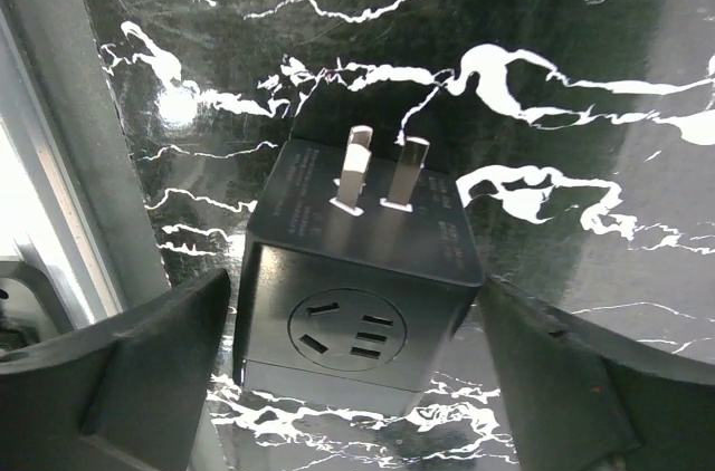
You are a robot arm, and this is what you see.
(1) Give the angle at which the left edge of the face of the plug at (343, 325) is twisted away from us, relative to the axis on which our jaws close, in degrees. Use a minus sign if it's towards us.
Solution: 3
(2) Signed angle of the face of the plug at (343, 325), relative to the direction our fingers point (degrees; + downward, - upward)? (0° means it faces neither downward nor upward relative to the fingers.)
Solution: -17
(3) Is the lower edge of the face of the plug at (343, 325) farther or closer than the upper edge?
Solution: farther
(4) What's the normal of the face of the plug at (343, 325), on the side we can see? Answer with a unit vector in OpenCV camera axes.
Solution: [-0.06, 0.54, -0.84]
